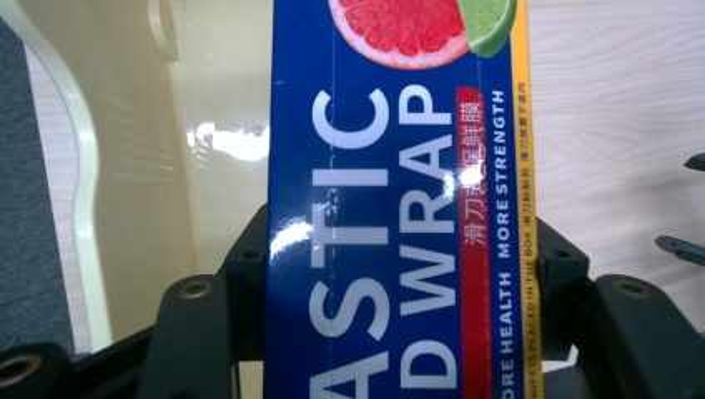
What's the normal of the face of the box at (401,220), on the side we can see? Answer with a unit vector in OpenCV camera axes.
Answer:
(0.03, -0.07, -1.00)
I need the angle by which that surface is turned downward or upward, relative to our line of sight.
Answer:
1 deg up
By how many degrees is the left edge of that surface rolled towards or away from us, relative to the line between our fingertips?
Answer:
2 deg towards
